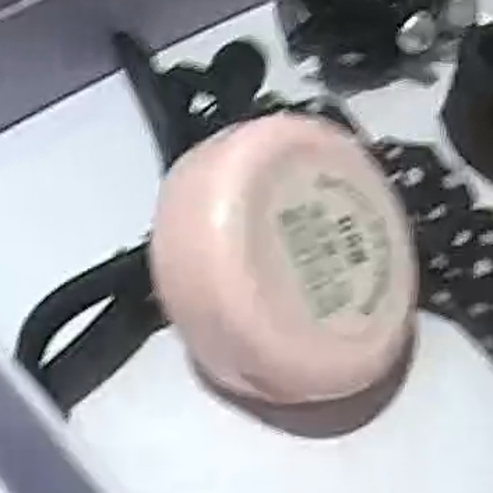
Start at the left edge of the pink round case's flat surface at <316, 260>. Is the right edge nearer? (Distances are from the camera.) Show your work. Normal (right, down, forward): [0.57, -0.17, -0.81]
Result: No
